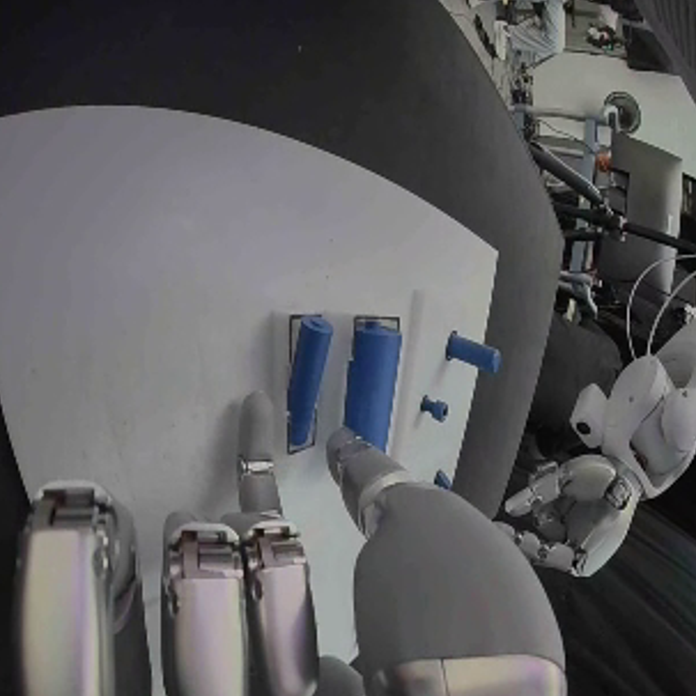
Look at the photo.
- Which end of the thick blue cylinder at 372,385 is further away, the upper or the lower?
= the lower end
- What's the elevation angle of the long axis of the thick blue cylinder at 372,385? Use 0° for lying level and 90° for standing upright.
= 3 degrees
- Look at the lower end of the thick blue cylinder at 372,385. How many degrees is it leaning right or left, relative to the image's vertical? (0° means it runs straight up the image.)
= left by 7 degrees
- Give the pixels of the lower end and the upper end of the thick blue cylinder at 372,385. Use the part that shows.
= 364,444 and 379,324
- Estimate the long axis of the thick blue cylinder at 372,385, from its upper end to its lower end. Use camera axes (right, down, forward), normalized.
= (-0.11, 0.97, 0.19)
